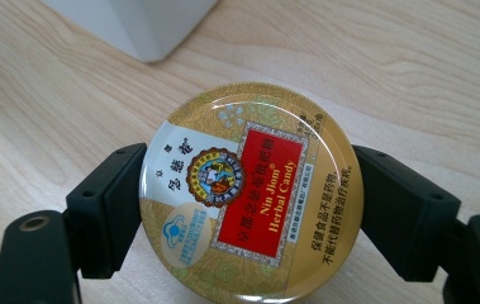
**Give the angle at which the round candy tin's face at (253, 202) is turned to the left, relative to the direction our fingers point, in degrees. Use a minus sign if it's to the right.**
1

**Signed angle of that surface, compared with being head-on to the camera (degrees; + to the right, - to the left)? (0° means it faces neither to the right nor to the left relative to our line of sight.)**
6

